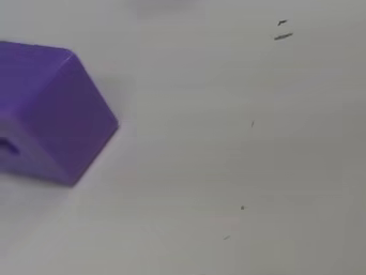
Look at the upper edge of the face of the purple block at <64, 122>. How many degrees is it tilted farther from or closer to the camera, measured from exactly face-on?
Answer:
6° closer
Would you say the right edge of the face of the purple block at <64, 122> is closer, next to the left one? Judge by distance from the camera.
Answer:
no
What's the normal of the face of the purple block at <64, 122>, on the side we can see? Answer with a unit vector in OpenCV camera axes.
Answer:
x=0.80, y=0.11, z=-0.59
